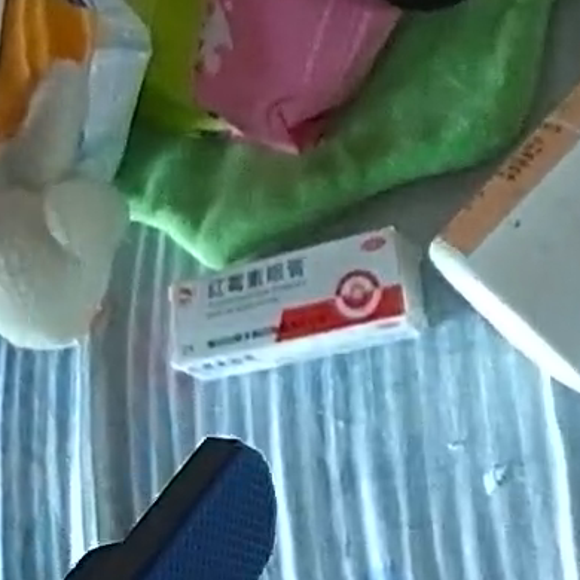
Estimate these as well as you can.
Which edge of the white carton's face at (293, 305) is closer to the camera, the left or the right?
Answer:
Right
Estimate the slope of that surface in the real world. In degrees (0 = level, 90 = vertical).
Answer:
1 degree
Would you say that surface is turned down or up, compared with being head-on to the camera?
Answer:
Up
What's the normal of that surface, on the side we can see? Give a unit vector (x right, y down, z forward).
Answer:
x=-0.44, y=-0.28, z=-0.85
